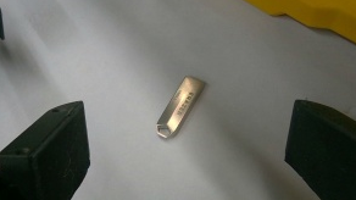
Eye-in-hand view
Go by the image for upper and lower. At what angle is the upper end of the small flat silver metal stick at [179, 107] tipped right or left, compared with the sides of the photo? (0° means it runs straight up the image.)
31° right
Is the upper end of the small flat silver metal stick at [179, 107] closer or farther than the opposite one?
farther
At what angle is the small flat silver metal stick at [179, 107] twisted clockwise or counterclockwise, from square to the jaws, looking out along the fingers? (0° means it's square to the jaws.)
34° clockwise
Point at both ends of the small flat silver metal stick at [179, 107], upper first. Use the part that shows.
[197, 77] and [160, 137]
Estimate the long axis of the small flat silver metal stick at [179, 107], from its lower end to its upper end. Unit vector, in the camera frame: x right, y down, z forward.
(0.50, -0.82, 0.27)
